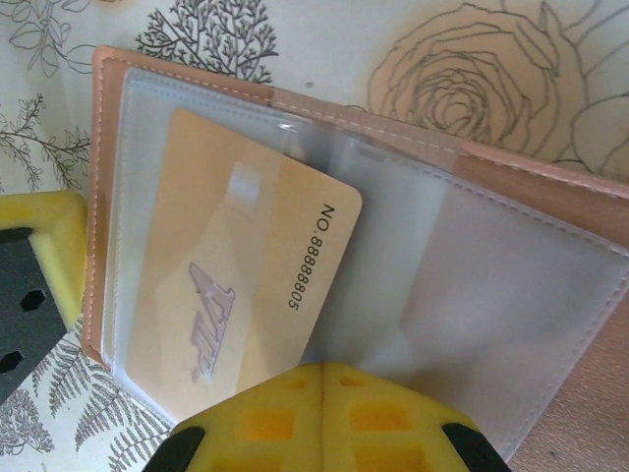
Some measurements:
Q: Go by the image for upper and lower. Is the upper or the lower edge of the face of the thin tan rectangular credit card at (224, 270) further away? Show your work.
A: Normal (right, down, forward): [-0.50, 0.16, -0.85]
Result: lower
